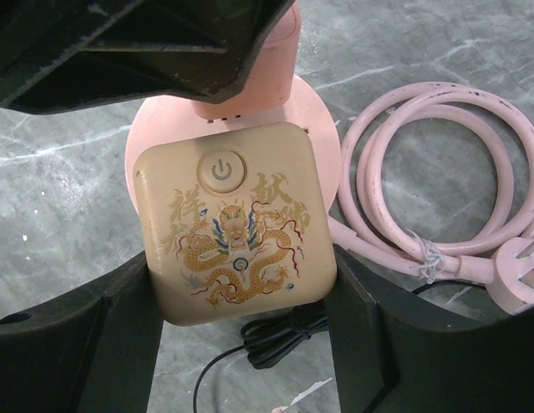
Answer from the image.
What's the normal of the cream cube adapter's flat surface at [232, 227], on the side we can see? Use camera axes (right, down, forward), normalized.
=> (0.03, -0.04, -1.00)
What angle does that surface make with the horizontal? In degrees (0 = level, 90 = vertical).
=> 3°
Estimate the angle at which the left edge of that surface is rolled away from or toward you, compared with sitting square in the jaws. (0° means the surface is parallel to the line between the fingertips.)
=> 1° toward me
